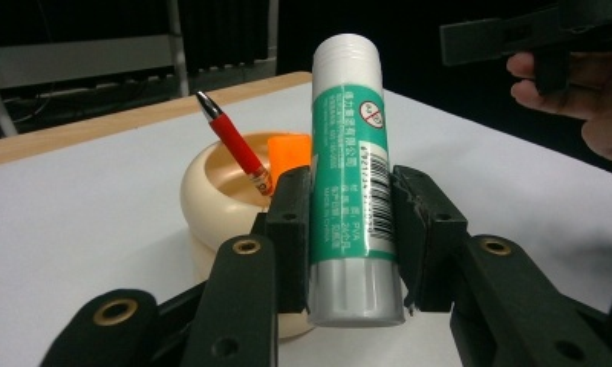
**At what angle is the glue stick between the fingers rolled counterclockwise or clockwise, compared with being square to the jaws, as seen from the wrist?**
0 degrees

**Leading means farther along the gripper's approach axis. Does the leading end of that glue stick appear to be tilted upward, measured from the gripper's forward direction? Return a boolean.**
true

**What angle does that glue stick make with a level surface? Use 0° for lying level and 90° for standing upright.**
27 degrees

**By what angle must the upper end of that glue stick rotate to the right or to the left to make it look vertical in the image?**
turn it to the right by 2 degrees

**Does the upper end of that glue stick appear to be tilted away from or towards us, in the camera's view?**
away from us

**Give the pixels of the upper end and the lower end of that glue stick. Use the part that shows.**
(342, 34) and (354, 326)

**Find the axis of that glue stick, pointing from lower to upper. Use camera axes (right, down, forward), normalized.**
[0.02, -0.89, 0.45]

